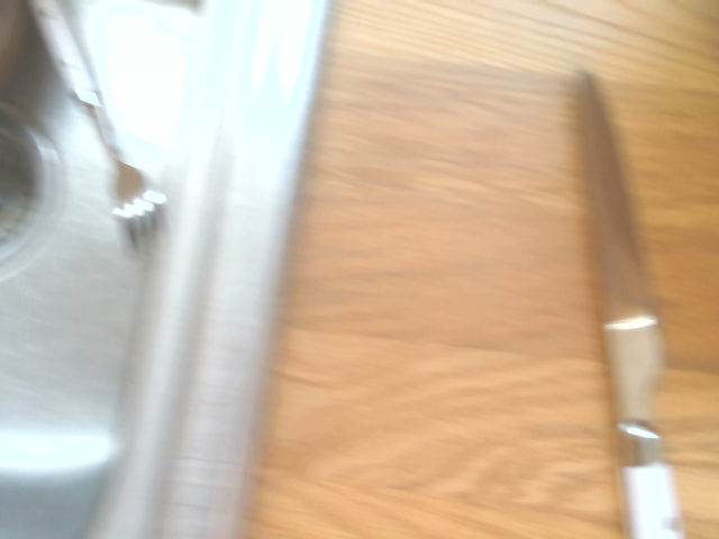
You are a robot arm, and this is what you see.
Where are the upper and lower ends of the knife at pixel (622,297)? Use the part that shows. (592,71) and (655,538)
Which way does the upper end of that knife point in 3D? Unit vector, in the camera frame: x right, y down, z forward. (-0.10, -0.99, 0.07)
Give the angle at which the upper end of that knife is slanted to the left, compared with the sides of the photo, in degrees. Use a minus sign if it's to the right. 8
